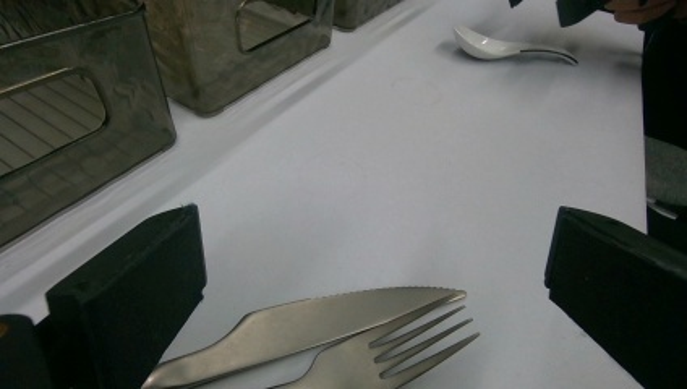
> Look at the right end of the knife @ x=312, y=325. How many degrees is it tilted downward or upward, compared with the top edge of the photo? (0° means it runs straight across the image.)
Up by 17°
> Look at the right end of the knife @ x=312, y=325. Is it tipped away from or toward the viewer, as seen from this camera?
Away
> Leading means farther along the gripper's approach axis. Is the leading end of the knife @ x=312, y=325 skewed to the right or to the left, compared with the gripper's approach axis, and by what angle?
Right by 71°
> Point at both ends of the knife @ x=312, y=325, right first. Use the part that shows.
x=459, y=281 and x=142, y=376
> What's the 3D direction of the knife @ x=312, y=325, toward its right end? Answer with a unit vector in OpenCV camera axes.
[0.94, -0.19, 0.29]
